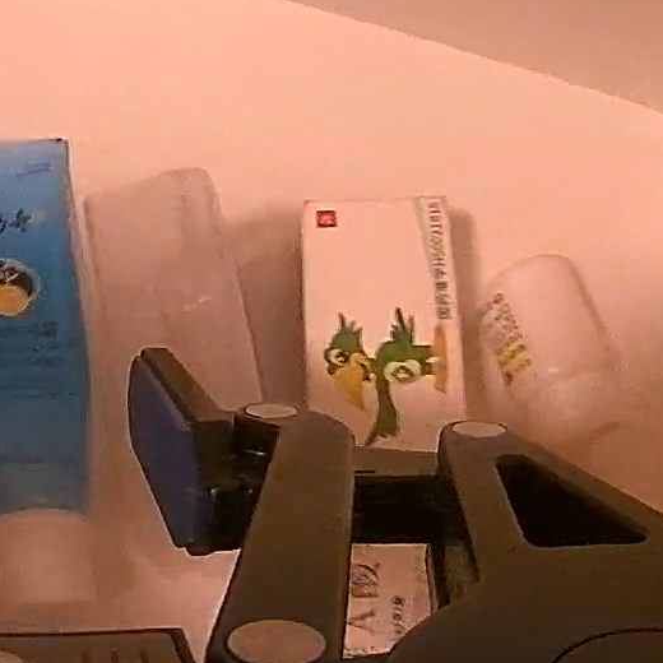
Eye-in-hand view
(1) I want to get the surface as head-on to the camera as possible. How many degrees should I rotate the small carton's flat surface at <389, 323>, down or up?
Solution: Turn it 23° down.
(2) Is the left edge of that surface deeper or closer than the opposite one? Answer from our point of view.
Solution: Closer.
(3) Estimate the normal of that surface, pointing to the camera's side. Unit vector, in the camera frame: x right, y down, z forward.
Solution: [0.08, -0.38, -0.92]
